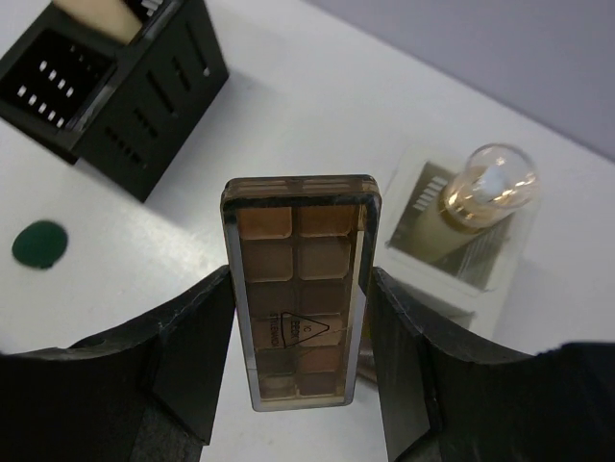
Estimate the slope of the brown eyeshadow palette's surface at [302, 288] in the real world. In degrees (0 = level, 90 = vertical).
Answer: 52°
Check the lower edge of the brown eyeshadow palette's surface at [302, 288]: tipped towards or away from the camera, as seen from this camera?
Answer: away
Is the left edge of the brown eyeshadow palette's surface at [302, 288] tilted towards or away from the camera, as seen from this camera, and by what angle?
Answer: away by 1°
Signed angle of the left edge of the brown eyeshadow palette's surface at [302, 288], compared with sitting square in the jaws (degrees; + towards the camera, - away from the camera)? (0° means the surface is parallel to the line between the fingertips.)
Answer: 1
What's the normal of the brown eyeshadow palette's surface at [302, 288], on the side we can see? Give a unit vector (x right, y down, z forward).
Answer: [-0.01, 0.59, -0.81]
